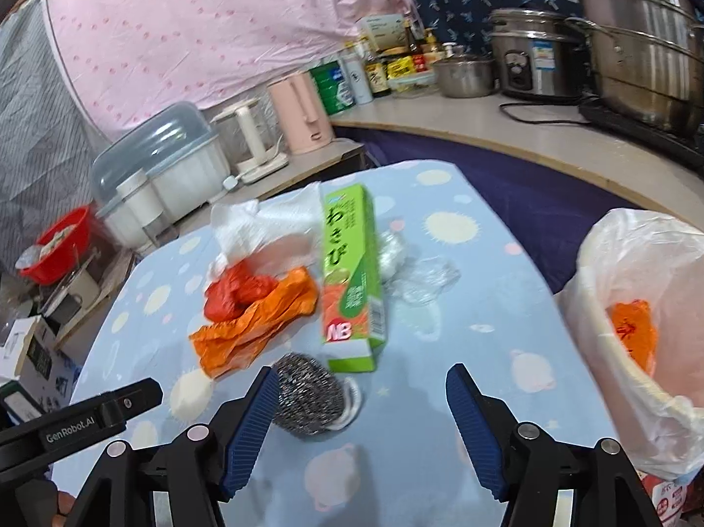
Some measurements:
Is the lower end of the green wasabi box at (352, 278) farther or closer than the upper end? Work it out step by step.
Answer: Ends: lower (354, 372); upper (350, 183)
Axis, upper to lower (right, down, forward): (0.02, 0.90, -0.44)
Result: Closer.
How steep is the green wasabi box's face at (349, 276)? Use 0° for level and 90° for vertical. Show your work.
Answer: Normal (right, down, forward): (-0.41, -0.40, -0.82)
Up: (-0.26, -0.75, -0.61)
Result: 25 degrees.
